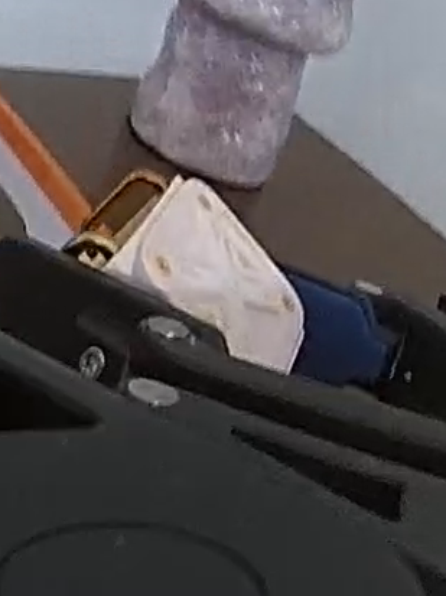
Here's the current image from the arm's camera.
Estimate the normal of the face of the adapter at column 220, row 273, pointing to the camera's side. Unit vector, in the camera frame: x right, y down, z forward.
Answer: [0.68, -0.55, -0.49]
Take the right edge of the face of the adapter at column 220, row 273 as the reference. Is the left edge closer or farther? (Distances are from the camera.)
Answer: Closer
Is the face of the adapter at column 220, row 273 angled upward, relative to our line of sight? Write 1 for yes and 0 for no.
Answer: 1
